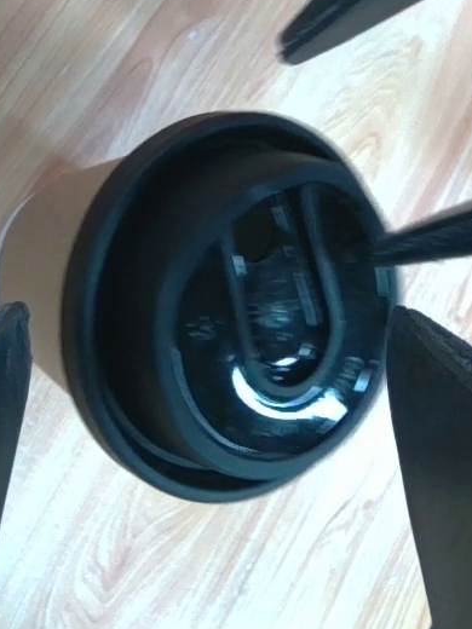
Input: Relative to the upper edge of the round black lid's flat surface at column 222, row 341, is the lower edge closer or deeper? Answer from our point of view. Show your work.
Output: Normal (right, down, forward): [0.58, 0.14, -0.80]
Result: Deeper
